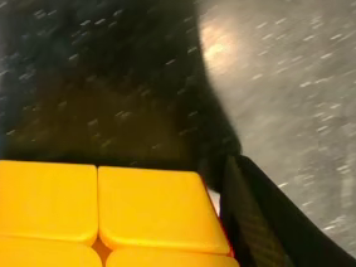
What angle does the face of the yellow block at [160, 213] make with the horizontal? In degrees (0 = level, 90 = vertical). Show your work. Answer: Normal (right, down, forward): [0.18, -0.70, -0.69]
Up: [0.18, 0.48, -0.86]
Result: 73°
